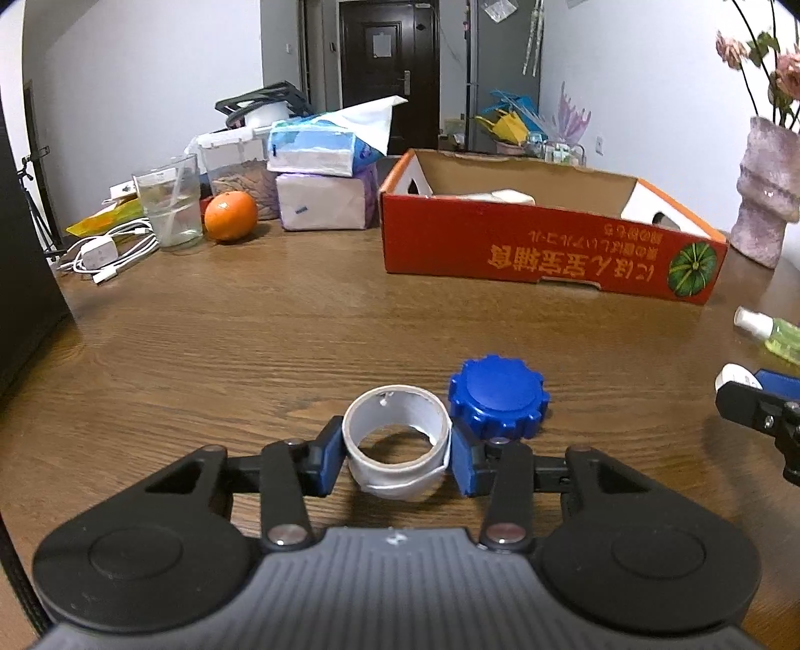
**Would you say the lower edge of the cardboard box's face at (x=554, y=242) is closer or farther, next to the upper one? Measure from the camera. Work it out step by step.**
Normal (right, down, forward): (-0.13, 0.62, -0.78)
Result: Farther.

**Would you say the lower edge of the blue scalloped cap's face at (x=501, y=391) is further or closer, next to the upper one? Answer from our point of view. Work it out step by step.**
Normal (right, down, forward): (-0.02, -0.81, -0.59)
Result: Closer.

